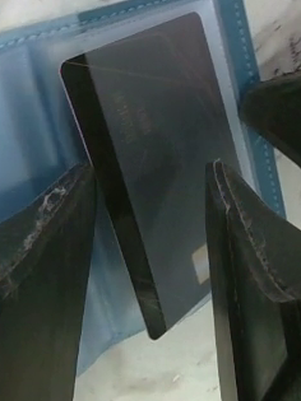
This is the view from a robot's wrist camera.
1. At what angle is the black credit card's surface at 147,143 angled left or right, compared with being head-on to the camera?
32° right
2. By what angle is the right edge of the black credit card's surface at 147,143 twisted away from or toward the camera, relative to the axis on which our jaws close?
35° away from the camera
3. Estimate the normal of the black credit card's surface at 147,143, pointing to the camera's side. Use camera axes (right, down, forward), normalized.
(0.54, 0.16, -0.83)
